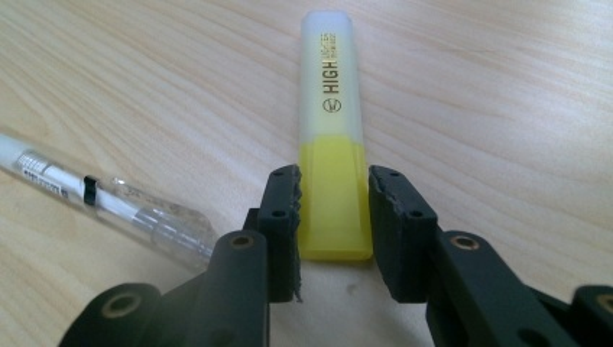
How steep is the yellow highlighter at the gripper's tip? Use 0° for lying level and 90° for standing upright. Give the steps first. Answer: Ends: lower x=335, y=260; upper x=328, y=10
Axis, upper to lower (right, down, forward): [-0.01, 0.89, -0.45]
Up: [-0.03, -0.50, -0.86]
Result: 3°
